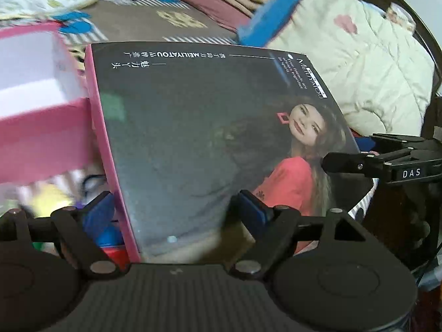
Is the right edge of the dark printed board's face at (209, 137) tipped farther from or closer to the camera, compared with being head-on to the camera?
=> farther
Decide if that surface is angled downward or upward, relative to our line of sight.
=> up
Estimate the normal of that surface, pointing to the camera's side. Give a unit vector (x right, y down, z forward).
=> [0.45, -0.35, -0.82]
